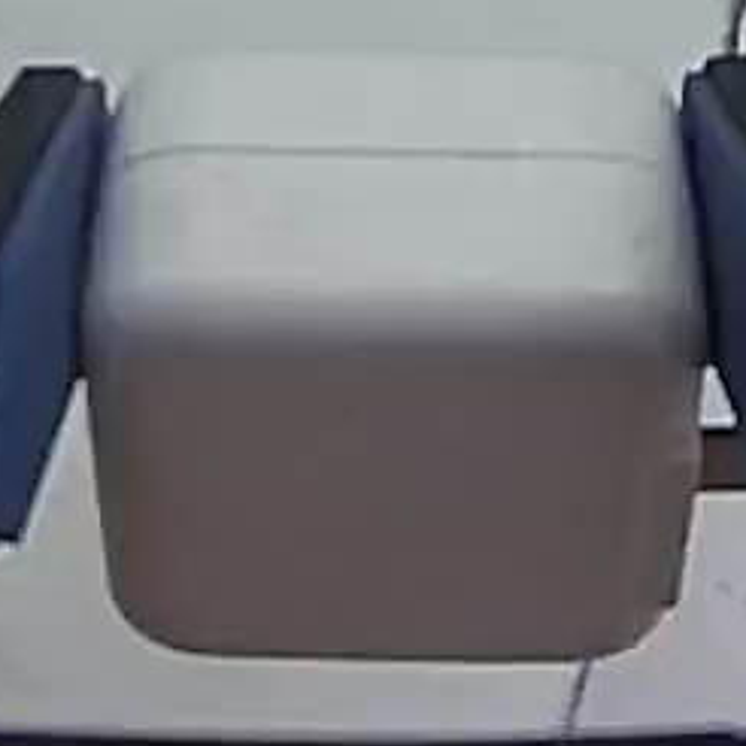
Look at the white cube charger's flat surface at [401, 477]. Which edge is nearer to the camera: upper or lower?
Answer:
Upper.
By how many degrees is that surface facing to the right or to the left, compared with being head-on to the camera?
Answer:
0 deg.
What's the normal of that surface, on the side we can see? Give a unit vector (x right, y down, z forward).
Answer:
[0.00, 0.67, -0.74]
